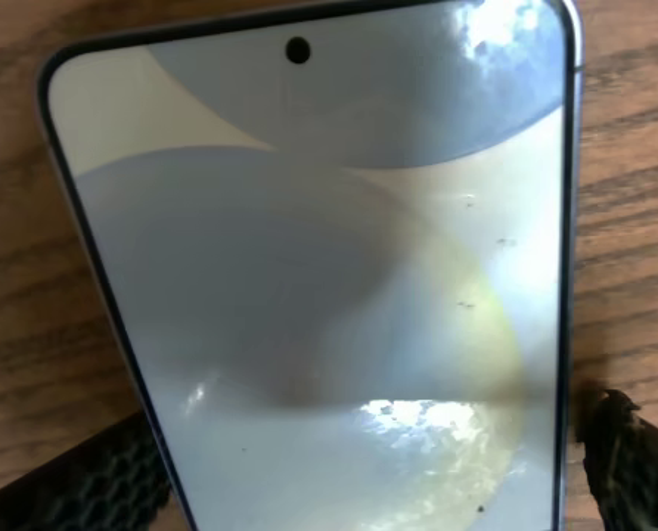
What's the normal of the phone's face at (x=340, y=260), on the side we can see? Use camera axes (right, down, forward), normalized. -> [-0.05, 0.38, -0.92]
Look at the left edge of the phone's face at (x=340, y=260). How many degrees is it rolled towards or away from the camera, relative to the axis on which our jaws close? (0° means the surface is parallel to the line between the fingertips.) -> Towards by 1°.
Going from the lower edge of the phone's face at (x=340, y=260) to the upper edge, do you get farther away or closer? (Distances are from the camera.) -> Closer.
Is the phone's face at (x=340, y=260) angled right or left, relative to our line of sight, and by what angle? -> Left by 2°.
